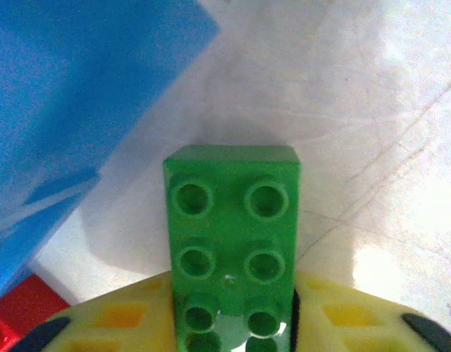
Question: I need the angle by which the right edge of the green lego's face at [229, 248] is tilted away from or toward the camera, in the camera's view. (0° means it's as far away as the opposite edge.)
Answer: 3 deg toward the camera

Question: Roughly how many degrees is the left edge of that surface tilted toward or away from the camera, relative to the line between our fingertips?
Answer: 2 deg away from the camera

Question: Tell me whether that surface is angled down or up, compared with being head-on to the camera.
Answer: down

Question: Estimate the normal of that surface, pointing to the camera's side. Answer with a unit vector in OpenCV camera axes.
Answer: x=-0.05, y=0.27, z=-0.96

